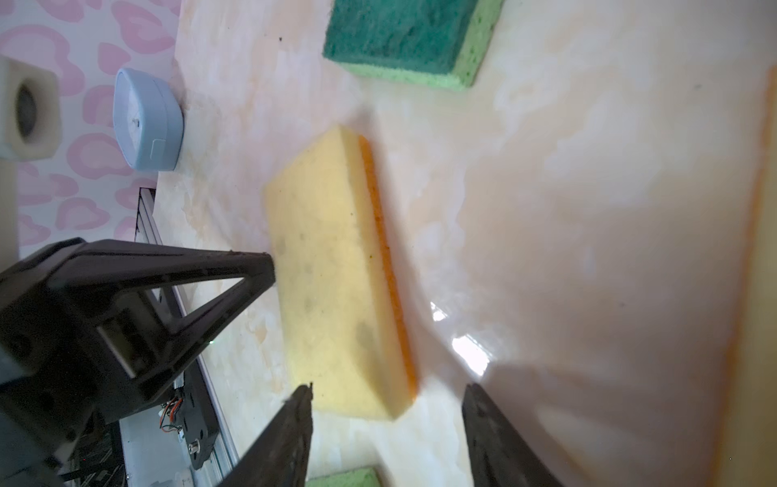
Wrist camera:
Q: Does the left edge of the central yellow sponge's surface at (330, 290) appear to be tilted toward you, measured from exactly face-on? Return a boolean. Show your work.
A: Normal (right, down, forward): x=-0.60, y=0.00, z=-0.80
Result: False
